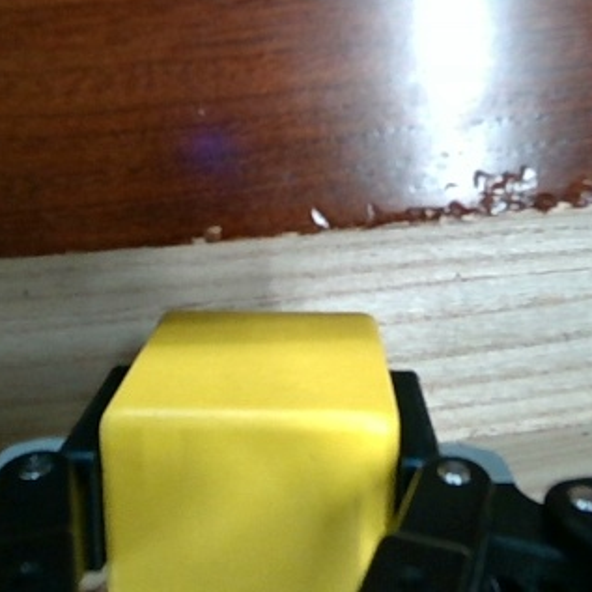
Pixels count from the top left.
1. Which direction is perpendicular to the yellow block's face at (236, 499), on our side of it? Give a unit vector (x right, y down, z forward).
x=-0.02, y=0.32, z=-0.95
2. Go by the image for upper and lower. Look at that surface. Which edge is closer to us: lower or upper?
The upper edge
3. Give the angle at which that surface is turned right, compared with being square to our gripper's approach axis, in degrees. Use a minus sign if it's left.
0
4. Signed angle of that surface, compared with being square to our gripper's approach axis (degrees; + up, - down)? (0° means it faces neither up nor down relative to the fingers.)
0
